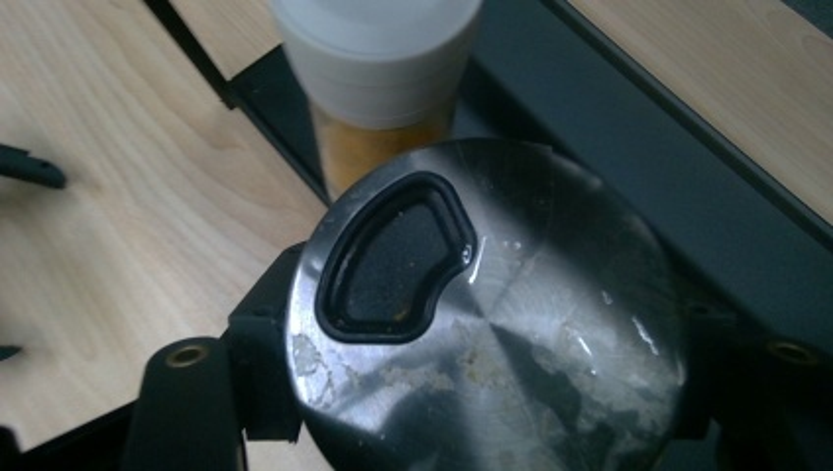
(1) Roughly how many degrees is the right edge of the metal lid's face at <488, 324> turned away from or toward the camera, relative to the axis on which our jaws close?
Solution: toward by 4°
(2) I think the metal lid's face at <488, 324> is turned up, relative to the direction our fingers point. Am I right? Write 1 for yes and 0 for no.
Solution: 1
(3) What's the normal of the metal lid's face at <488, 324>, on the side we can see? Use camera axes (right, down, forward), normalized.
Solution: [-0.07, -0.22, -0.97]
